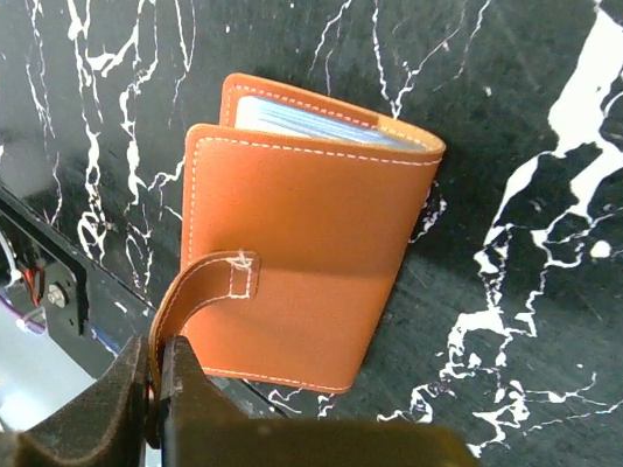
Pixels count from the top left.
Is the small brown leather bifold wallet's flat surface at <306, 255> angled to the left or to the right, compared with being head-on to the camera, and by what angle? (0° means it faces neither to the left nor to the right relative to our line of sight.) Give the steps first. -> Normal (right, down, forward): x=0.05, y=0.52, z=-0.85
Result: 3 degrees right
